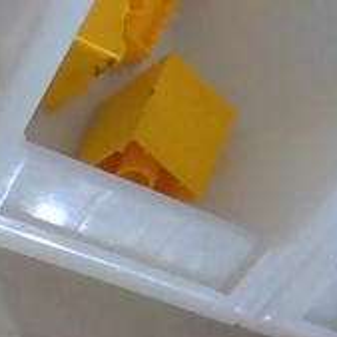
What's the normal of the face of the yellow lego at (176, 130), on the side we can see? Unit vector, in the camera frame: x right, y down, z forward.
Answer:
(0.72, -0.31, -0.62)
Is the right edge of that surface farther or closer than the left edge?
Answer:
Farther.
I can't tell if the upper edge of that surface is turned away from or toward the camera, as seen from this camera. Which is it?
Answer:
Away.
